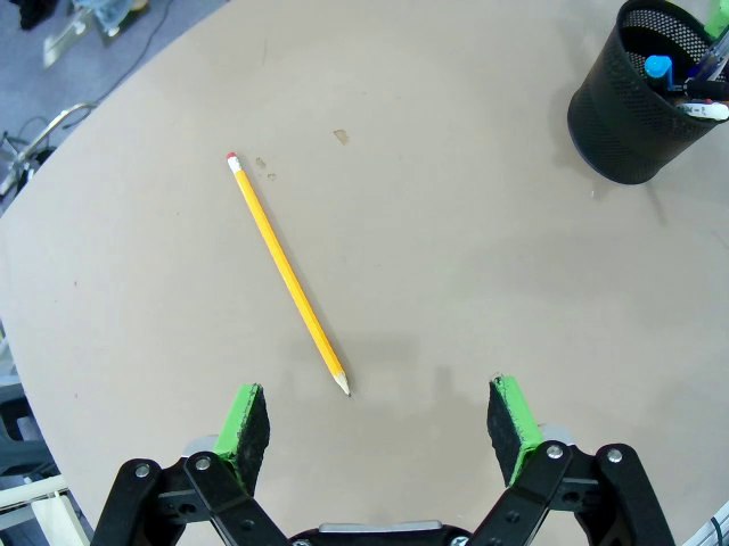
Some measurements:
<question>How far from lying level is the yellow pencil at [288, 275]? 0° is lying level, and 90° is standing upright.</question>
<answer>0°</answer>
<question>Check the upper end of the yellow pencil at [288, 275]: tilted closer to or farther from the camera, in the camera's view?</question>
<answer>farther</answer>
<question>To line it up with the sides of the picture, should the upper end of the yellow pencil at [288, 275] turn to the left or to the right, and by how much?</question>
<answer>turn it 26° right</answer>
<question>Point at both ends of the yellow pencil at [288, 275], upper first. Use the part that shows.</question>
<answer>[230, 153] and [349, 395]</answer>
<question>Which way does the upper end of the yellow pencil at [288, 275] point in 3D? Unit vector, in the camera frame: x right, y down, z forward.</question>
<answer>x=-0.47, y=-0.87, z=0.17</answer>
